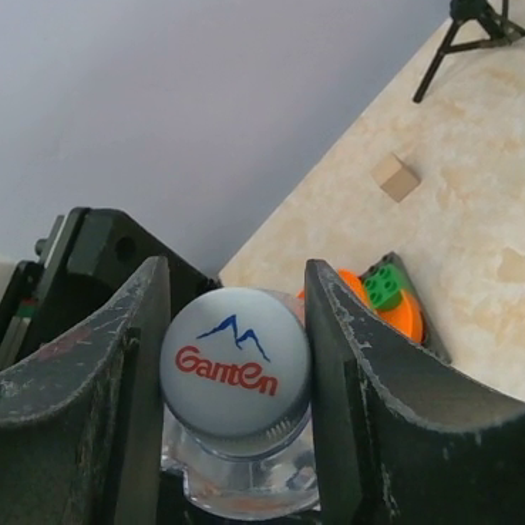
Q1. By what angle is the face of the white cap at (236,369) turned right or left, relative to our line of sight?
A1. left by 2 degrees

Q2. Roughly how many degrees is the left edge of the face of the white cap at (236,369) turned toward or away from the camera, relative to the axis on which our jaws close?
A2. away from the camera by 1 degree

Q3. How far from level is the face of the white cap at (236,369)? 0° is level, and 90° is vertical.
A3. 50 degrees

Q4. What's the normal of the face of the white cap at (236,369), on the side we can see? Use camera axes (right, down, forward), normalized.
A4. (0.00, -0.29, -0.96)

